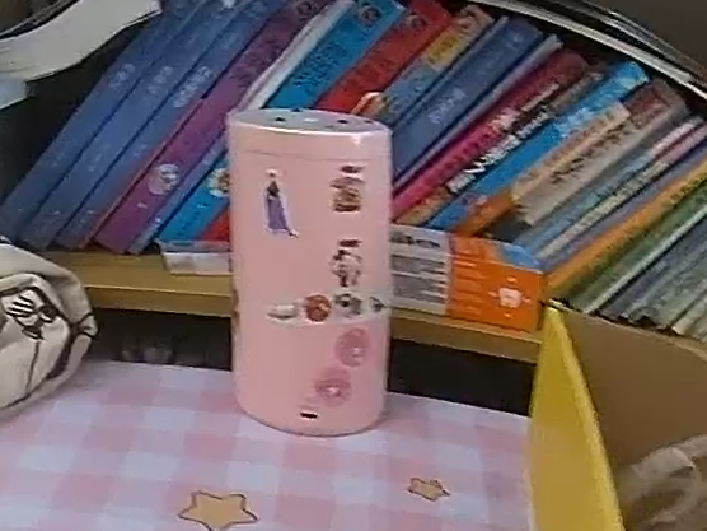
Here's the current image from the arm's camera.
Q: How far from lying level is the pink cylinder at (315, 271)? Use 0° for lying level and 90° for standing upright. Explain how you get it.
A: Ends: lower (309, 433); upper (312, 111)
Axis, upper to lower (right, down, forward): [-0.07, 0.96, 0.27]
Up: [0.07, -0.95, -0.30]
Result: 88°
